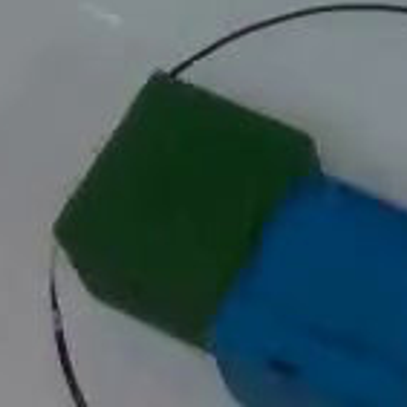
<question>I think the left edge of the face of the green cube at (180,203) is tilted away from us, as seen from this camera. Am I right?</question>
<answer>Yep.</answer>
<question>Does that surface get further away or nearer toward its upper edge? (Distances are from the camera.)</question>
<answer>Further away.</answer>
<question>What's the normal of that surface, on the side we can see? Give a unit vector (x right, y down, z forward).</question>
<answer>x=-0.18, y=-0.40, z=-0.90</answer>
